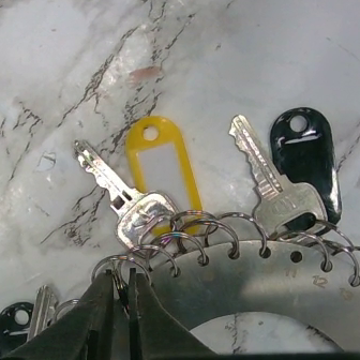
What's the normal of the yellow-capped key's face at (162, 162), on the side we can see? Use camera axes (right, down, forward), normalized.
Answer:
(0.05, -0.07, -1.00)
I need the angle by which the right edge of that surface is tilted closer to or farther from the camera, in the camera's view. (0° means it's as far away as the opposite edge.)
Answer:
1 deg farther from the camera
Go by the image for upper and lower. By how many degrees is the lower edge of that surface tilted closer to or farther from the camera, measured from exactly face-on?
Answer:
6 deg closer to the camera
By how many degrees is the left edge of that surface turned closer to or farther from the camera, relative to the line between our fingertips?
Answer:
3 deg farther from the camera
